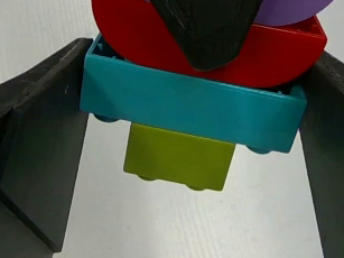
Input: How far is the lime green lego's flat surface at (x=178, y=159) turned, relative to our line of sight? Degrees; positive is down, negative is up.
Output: 42
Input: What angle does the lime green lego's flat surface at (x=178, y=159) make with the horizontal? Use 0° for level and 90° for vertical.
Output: 39°
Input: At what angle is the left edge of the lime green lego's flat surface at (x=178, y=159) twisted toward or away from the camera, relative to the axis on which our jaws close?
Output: 2° away from the camera
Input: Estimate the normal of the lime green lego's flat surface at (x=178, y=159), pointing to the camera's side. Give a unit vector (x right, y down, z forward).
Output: [-0.08, 0.62, -0.78]
